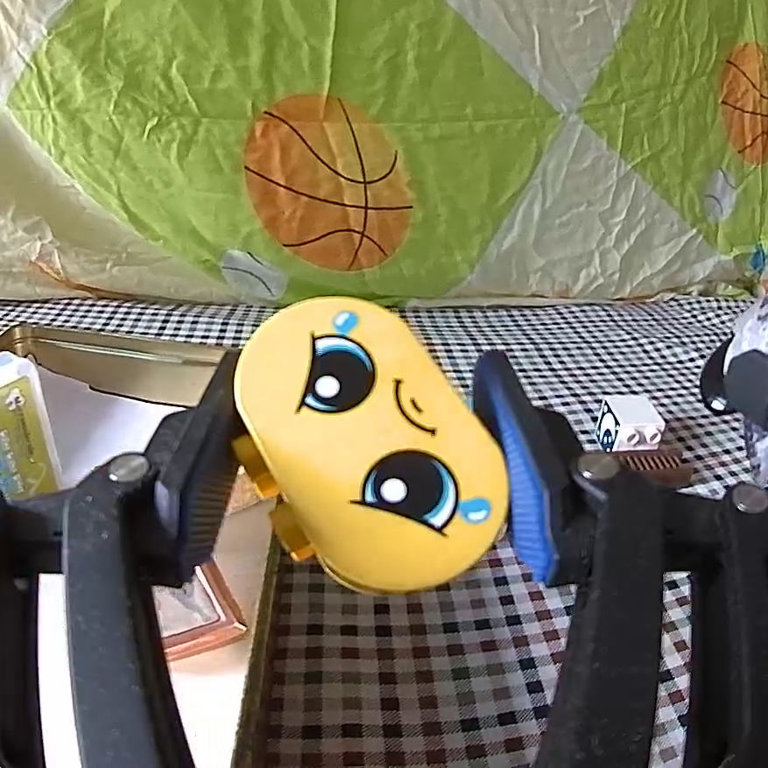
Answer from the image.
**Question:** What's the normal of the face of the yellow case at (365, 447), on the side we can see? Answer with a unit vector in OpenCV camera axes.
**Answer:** (0.06, -0.37, -0.93)

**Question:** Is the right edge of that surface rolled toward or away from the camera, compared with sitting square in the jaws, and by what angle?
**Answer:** 1 degree away

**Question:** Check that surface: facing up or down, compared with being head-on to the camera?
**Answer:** Up

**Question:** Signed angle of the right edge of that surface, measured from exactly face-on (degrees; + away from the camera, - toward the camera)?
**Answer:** 2

